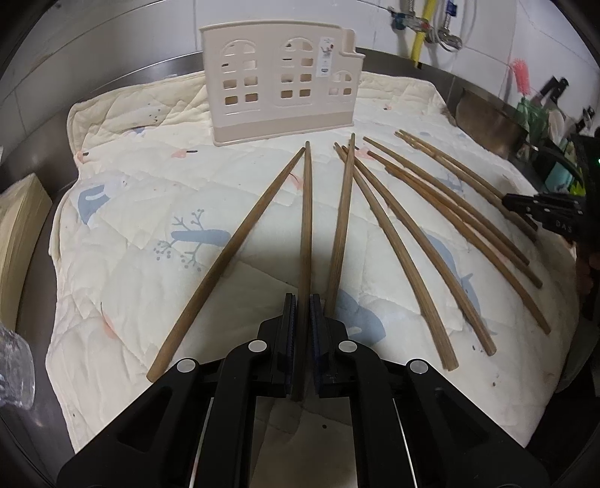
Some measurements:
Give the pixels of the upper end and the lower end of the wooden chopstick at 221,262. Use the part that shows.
305,148 and 152,382
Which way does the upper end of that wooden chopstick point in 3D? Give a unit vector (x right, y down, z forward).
(0.34, -0.72, 0.60)
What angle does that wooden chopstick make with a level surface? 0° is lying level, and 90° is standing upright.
1 deg.
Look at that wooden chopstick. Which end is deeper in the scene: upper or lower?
Upper.
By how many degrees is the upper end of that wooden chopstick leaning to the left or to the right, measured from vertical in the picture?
Right by 33 deg.
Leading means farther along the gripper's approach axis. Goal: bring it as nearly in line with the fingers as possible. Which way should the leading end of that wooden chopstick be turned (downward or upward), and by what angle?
Turn it down by 35 deg.
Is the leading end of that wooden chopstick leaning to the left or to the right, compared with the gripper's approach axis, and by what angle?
Right by 24 deg.
